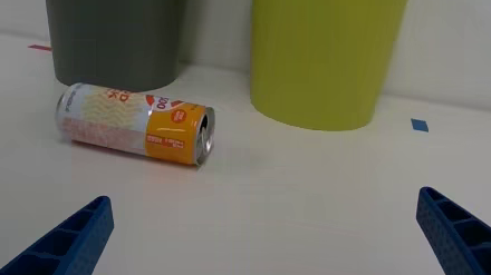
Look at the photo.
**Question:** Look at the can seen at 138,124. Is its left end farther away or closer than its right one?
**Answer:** farther away

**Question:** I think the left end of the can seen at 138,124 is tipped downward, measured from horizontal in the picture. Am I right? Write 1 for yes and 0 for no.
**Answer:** 0

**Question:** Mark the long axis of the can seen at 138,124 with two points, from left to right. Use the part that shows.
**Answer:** 56,108 and 213,139

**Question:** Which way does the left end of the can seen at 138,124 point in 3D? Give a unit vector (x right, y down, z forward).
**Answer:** x=-0.97, y=-0.19, z=0.18

